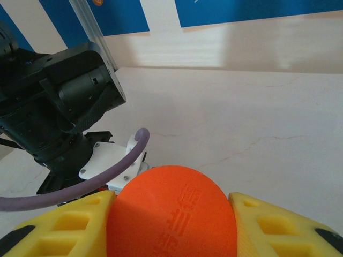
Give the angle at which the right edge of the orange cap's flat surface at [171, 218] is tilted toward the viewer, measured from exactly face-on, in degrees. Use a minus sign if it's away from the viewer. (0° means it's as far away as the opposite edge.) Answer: -2
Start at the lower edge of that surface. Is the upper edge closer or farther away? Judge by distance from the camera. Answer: Farther away.
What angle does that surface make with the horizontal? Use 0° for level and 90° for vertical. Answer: 26°.
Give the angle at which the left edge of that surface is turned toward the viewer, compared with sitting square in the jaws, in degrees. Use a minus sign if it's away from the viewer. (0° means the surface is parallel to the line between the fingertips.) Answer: 2
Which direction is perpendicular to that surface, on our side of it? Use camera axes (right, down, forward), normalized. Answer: x=0.04, y=-0.52, z=-0.85
